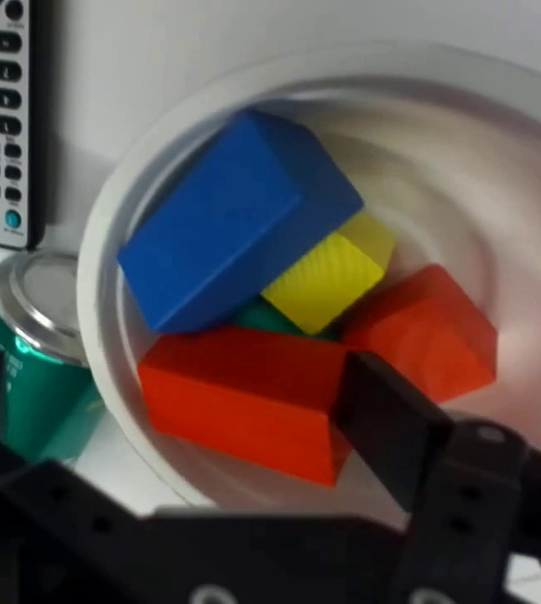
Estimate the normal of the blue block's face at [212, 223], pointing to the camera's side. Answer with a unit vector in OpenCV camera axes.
x=-0.35, y=-0.09, z=-0.93
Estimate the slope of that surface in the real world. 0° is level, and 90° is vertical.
28 degrees
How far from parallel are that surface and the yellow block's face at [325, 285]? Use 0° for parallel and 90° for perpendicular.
35 degrees
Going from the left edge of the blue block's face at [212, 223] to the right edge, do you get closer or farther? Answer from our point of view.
closer
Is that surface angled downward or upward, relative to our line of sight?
up
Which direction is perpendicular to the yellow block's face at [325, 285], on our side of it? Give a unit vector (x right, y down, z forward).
x=-0.09, y=0.44, z=-0.89
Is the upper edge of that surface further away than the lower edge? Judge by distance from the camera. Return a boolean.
false
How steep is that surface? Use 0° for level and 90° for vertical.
9 degrees
